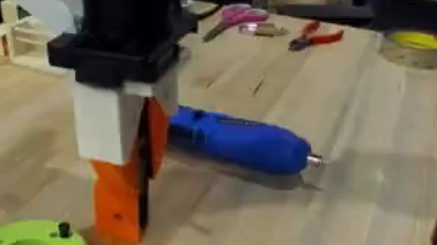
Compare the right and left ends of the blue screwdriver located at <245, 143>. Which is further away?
the left end
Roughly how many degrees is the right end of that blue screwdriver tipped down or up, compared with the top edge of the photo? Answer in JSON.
{"direction": "down", "degrees": 15}
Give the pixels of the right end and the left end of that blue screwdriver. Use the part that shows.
<322, 163> and <168, 123>
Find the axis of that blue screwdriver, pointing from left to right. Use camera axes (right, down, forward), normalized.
x=0.92, y=0.23, z=-0.32
